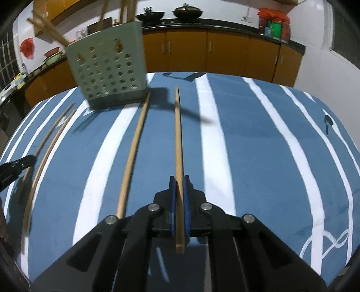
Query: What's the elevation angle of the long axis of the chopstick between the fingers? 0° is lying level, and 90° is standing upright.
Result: 2°.
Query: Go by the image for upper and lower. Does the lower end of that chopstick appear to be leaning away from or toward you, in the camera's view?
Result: Toward me.
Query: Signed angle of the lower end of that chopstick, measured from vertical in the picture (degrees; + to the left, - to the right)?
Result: -2
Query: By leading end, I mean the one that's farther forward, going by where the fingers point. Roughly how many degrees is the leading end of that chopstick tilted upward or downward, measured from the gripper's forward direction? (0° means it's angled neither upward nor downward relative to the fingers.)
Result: Upward by 33°.
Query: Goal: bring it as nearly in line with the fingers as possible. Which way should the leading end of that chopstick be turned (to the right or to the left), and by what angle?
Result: Turn it to the right by 2°.
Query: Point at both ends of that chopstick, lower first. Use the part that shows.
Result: column 181, row 253 and column 177, row 85
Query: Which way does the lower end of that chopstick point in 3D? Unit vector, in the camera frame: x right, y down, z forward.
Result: [0.03, 0.74, -0.67]
